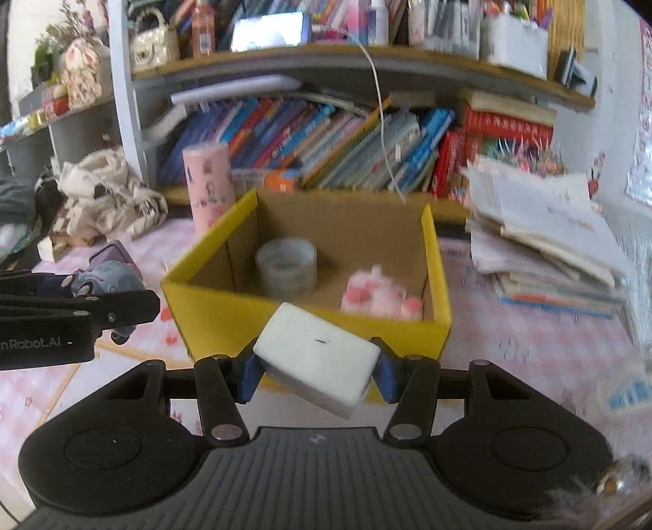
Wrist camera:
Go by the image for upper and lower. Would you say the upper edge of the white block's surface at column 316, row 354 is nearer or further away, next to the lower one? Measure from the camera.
further away
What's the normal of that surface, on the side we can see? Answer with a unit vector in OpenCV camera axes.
(-0.03, -0.56, -0.83)
